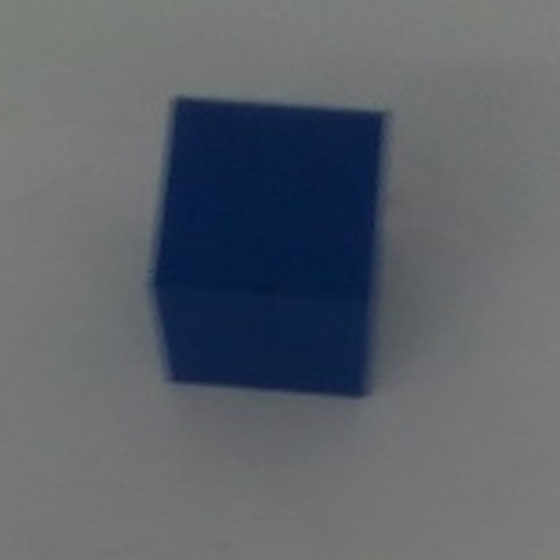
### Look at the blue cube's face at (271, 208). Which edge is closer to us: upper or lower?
the lower edge

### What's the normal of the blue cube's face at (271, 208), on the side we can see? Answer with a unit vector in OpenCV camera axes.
[0.02, -0.51, -0.86]

